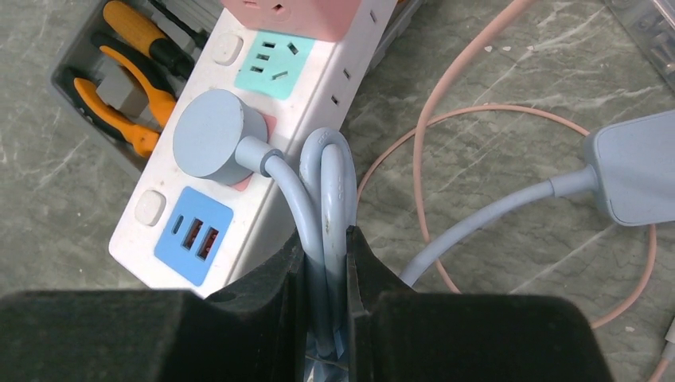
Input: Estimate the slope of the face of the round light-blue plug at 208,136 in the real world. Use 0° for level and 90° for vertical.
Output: 9°
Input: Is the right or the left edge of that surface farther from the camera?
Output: left
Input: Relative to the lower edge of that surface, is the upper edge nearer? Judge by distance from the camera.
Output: no
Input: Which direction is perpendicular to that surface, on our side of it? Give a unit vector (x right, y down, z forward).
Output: x=-0.34, y=-0.16, z=-0.93
